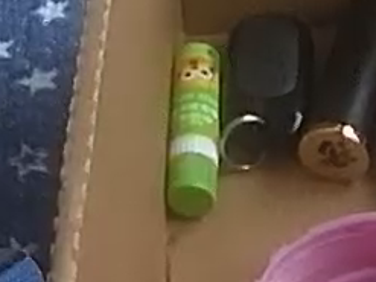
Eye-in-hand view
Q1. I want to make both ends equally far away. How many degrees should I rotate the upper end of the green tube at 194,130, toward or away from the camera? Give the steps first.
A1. Ends: upper 199,42; lower 190,219
Axis, lower to upper (right, down, forward): x=0.04, y=-0.73, z=0.68
Result: Turn it toward the camera by 44°.

